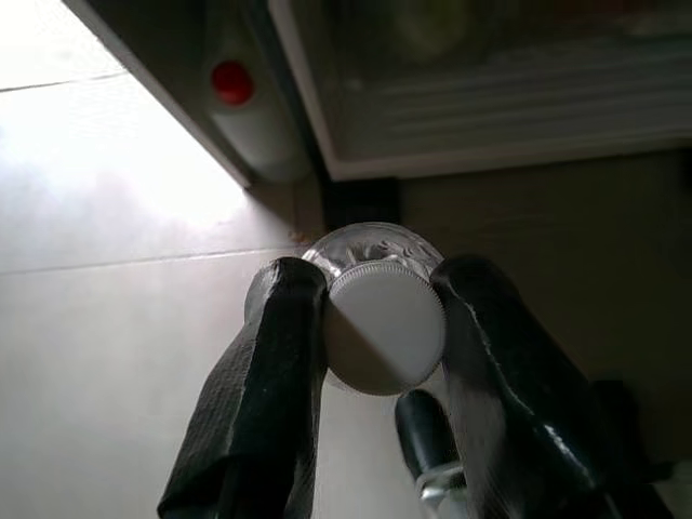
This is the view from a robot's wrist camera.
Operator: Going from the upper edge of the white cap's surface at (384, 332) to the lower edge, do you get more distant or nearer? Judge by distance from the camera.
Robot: More distant
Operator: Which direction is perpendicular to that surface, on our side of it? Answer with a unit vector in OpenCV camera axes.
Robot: (-0.10, 0.10, -0.99)
